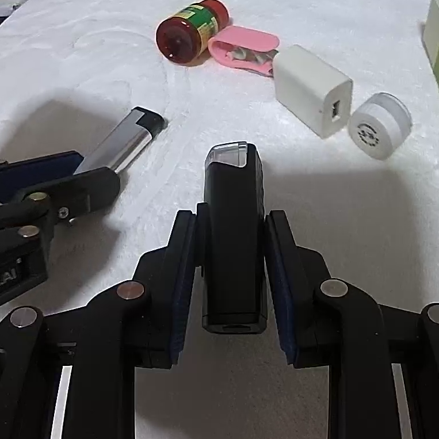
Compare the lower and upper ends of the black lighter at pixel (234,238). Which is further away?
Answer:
upper
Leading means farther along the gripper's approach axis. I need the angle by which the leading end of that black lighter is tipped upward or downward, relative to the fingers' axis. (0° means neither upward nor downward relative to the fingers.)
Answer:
up by 42°
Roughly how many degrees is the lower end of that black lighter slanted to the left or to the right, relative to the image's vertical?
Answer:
right by 1°
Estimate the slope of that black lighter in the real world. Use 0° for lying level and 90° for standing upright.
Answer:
8°
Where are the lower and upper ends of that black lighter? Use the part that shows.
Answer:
(236,334) and (232,142)
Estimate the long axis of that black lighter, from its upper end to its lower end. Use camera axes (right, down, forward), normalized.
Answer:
x=0.00, y=0.94, z=-0.33
